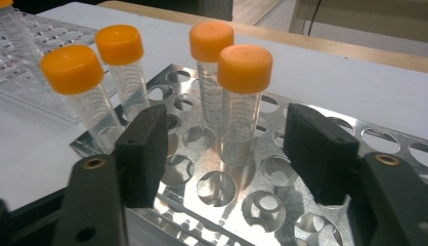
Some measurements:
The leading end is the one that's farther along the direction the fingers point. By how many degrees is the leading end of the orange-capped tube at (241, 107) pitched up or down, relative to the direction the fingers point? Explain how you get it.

Ends: lower (234, 166); upper (247, 45)
Axis, upper to lower (right, down, forward): x=0.01, y=0.70, z=0.72
Fingers: x=-0.02, y=-0.31, z=0.95
Result: 62° down.

